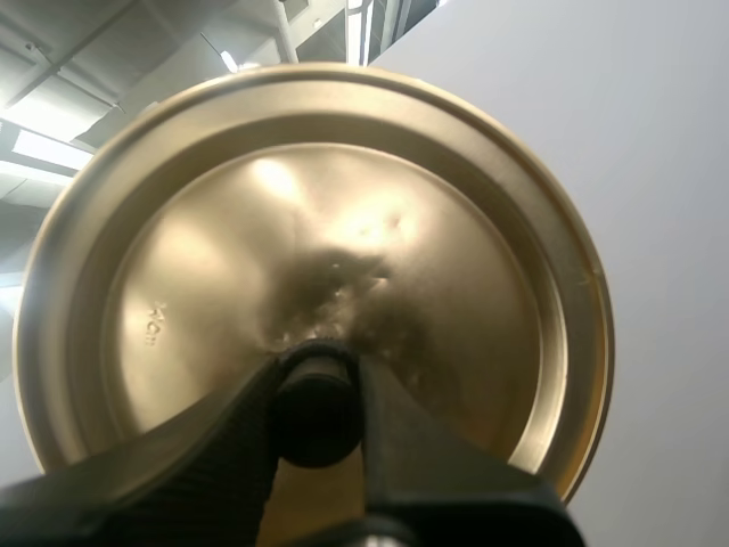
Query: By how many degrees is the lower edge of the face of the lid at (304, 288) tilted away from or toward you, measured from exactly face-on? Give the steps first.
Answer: Normal (right, down, forward): [0.03, 0.04, -1.00]
Result: Away by 4°
